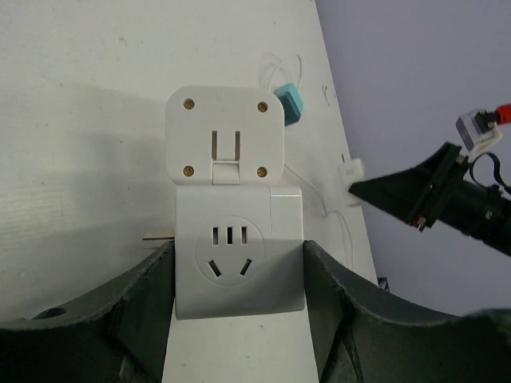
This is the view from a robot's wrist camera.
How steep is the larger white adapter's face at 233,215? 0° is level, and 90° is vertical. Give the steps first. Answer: Normal (right, down, forward): (0.17, -0.13, -0.98)
Up: (0.83, -0.20, -0.52)
Result: 48°
